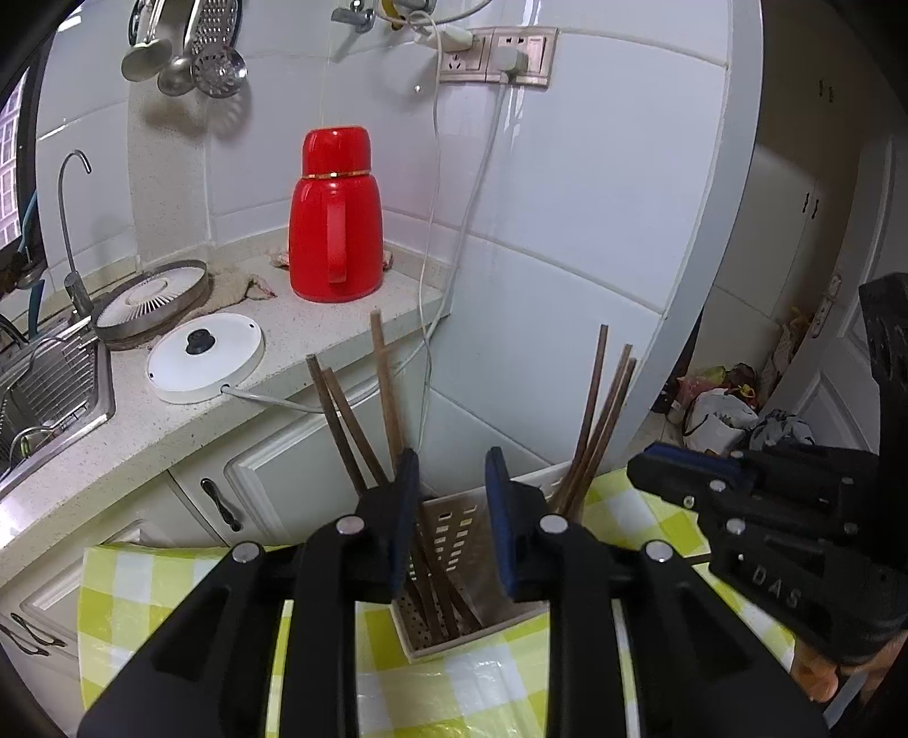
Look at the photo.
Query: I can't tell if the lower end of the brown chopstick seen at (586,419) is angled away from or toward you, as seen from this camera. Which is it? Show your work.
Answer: Ends: lower (560,511); upper (606,325)
Axis, upper to lower (right, down, forward): (-0.16, 0.98, 0.15)
Result: away from me
